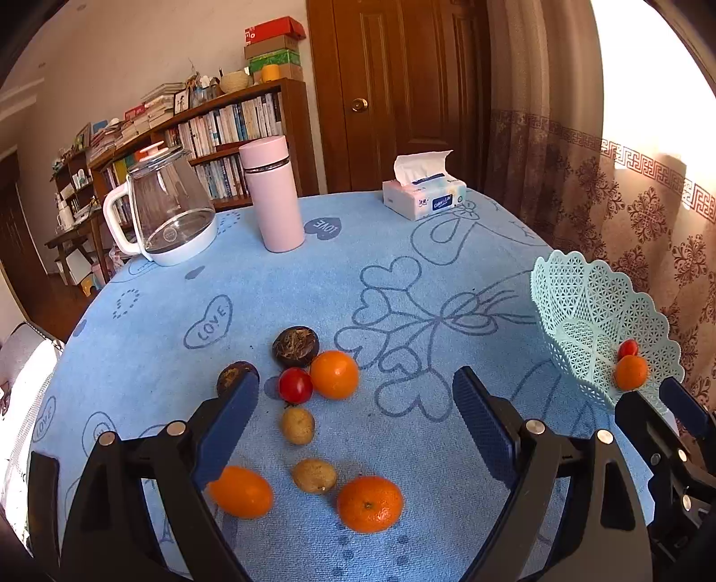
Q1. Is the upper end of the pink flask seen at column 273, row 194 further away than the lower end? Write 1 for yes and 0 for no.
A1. 0

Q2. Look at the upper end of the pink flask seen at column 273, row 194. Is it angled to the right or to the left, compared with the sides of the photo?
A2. to the left

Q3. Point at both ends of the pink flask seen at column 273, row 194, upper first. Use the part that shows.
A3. column 262, row 138 and column 287, row 251

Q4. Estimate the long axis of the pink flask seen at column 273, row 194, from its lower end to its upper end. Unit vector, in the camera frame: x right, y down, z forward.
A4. (-0.08, -0.76, -0.65)

